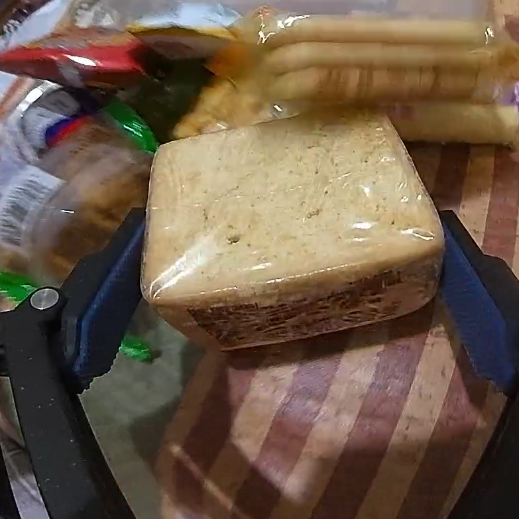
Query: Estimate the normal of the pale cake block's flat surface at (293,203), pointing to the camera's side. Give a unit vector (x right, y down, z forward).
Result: [-0.21, -0.47, -0.86]
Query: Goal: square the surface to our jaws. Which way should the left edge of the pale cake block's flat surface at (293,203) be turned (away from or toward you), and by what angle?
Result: Turn it 9° toward me.
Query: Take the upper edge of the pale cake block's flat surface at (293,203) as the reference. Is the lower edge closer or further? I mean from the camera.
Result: Closer.
